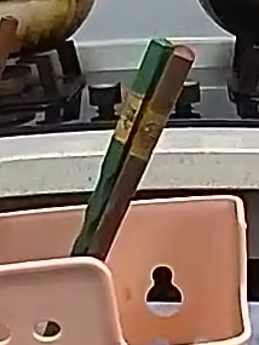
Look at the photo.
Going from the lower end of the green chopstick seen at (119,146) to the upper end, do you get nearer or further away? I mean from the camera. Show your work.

Ends: upper (160,37); lower (79,257)
Axis, lower to upper (right, down, forward): x=0.33, y=-0.90, z=-0.29
Result: Nearer

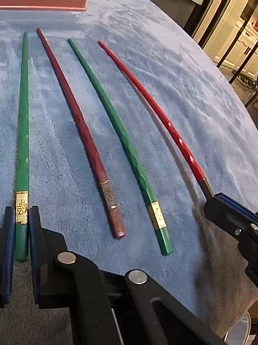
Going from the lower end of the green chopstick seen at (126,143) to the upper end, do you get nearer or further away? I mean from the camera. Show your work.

Ends: upper (68,39); lower (168,255)
Axis, lower to upper (right, down, forward): x=-0.38, y=-0.88, z=0.29
Result: Further away

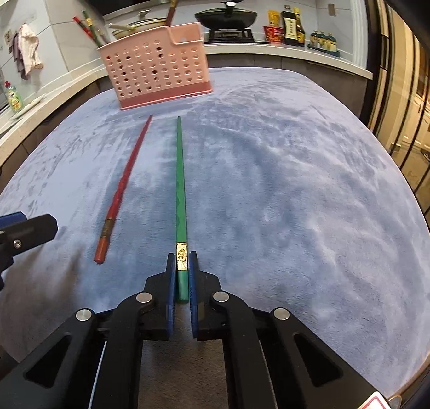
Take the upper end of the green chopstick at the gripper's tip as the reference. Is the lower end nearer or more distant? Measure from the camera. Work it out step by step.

Ends: lower (183,302); upper (179,116)
Axis, upper to lower (right, down, forward): x=0.13, y=0.76, z=-0.64
Result: Nearer

